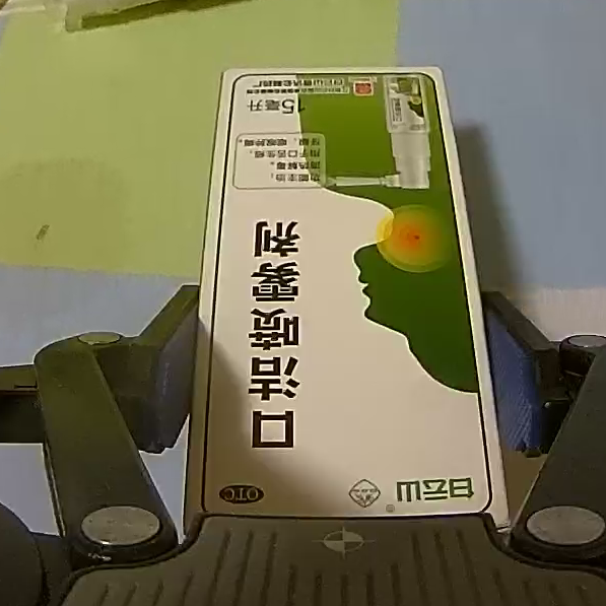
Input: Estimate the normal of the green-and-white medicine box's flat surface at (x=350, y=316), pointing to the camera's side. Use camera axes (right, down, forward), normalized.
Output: x=-0.03, y=-0.50, z=-0.86
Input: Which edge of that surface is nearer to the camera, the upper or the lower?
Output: the lower edge
